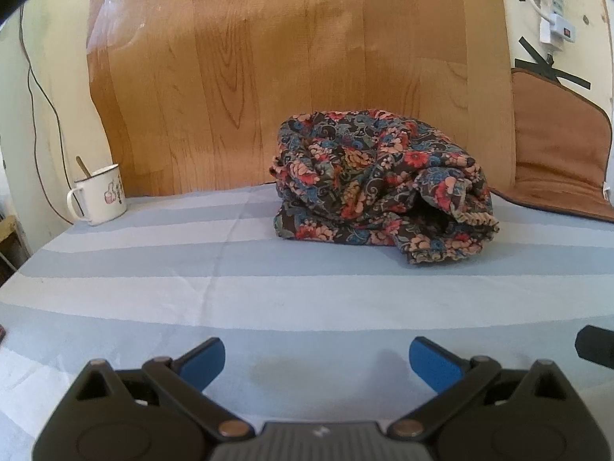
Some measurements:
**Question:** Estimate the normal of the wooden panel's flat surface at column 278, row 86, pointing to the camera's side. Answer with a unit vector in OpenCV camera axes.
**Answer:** x=-0.04, y=0.49, z=-0.87

